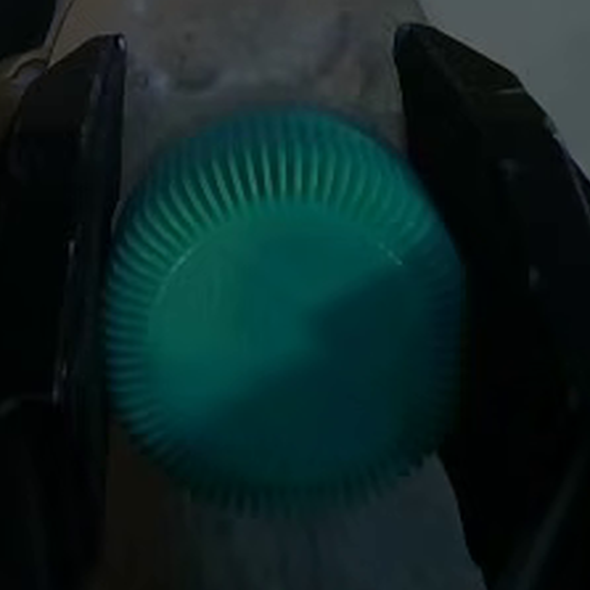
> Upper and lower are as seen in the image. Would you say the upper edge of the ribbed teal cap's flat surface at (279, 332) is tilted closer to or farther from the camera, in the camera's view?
closer
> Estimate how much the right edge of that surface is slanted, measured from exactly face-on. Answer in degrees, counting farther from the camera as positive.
3
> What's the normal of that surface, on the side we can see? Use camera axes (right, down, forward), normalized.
[0.06, 0.32, -0.95]
